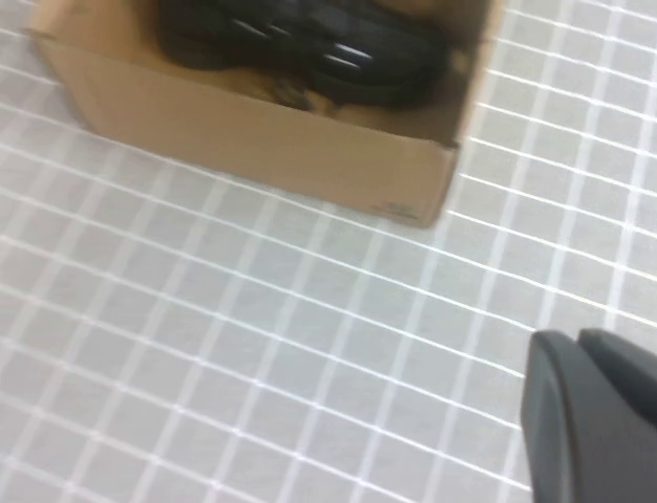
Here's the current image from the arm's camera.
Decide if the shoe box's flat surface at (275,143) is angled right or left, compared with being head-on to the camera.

Left.

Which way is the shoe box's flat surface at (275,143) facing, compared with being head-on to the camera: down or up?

Down.

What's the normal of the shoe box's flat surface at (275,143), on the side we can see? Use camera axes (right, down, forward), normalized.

x=-0.31, y=0.89, z=-0.35

